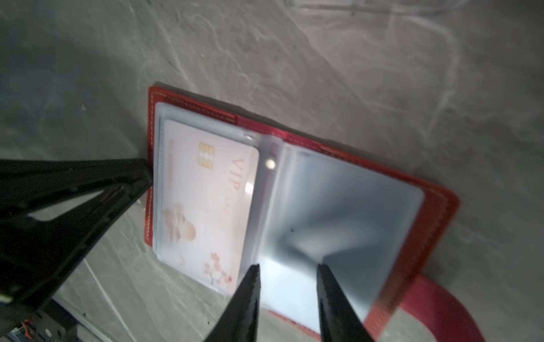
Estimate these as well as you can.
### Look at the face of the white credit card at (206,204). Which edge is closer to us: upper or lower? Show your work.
Normal (right, down, forward): x=-0.36, y=0.26, z=-0.90
Result: the upper edge

